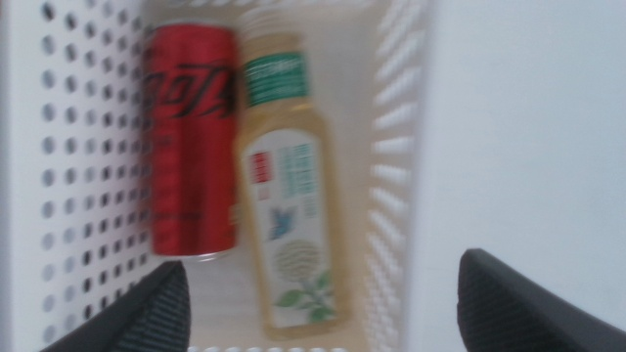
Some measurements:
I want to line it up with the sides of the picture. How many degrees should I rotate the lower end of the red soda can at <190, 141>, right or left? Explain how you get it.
Ends: lower <186, 255>; upper <193, 23>
Result: turn it 2° right
